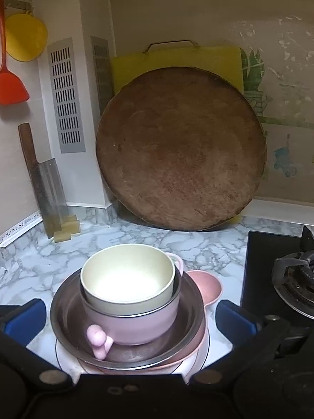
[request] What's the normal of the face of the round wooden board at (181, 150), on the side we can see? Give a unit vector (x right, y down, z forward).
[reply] [-0.26, 0.44, -0.86]
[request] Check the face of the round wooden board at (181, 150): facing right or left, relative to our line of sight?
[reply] left
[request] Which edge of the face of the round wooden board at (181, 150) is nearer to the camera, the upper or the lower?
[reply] upper
